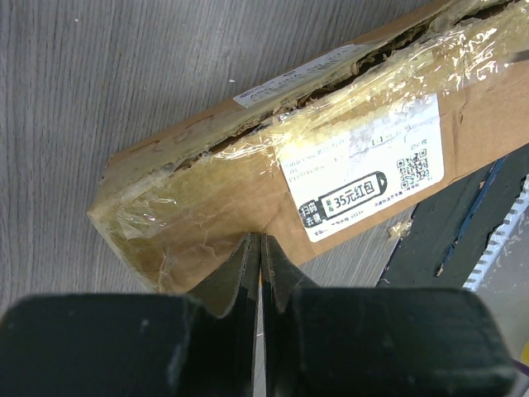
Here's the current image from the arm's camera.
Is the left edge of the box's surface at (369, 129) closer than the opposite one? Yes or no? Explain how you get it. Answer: Normal (right, down, forward): x=0.25, y=0.41, z=-0.87
Result: yes
